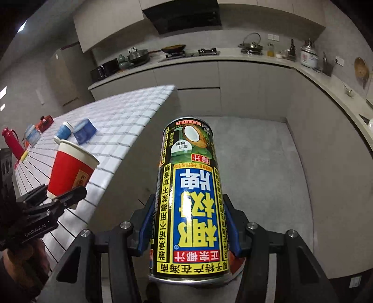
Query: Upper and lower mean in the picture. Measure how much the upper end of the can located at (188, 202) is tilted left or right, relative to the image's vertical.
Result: 1 degree left
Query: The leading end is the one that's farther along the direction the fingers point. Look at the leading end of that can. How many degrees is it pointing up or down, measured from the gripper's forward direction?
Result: 40 degrees up
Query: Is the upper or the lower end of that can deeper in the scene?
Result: The upper end
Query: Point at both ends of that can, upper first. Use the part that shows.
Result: (186, 117) and (189, 285)
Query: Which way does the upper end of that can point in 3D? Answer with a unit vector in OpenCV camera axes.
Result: (-0.01, -0.79, 0.62)
